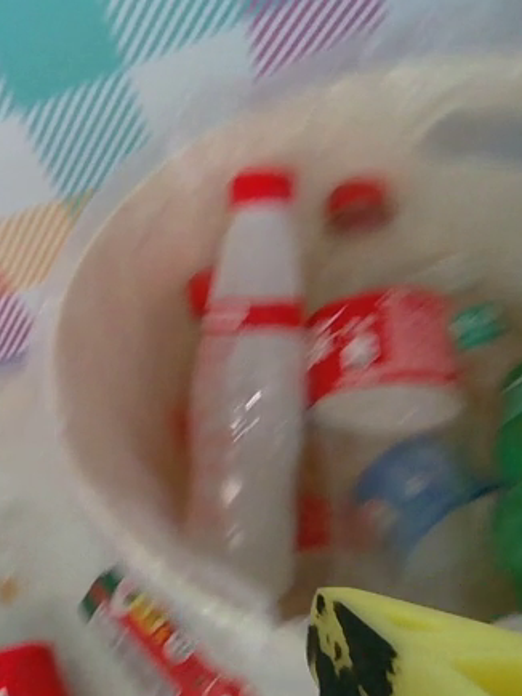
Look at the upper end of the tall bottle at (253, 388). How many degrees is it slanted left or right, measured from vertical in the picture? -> Right by 2 deg.
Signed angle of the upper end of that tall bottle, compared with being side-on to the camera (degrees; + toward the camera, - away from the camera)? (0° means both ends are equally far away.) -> -2
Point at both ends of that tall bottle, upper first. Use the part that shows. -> (259, 168) and (245, 607)
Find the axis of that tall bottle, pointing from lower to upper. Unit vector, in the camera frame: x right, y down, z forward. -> x=0.02, y=-1.00, z=0.09
